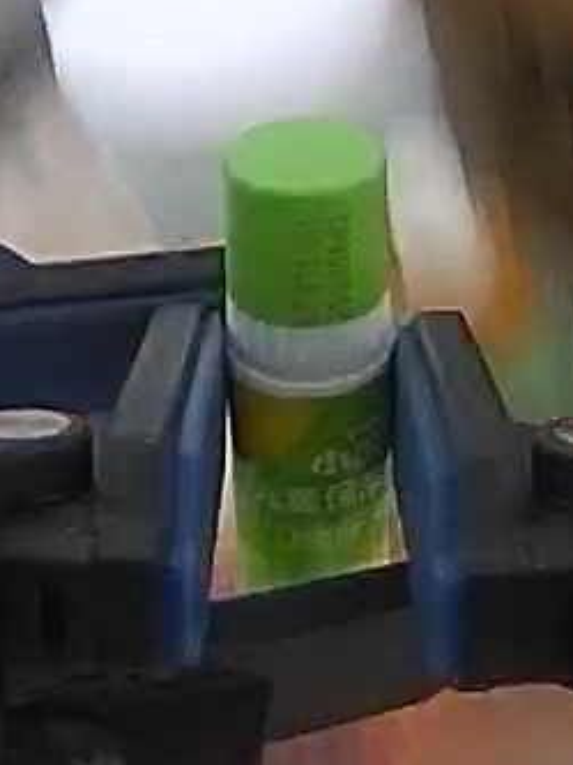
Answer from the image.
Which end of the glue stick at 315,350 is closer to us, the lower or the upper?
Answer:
The upper end.
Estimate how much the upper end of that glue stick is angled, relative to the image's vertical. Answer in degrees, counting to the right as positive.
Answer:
-3
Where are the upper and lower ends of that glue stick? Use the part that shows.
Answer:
302,118 and 327,582
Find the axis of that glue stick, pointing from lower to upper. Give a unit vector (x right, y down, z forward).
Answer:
(-0.05, -0.79, -0.61)
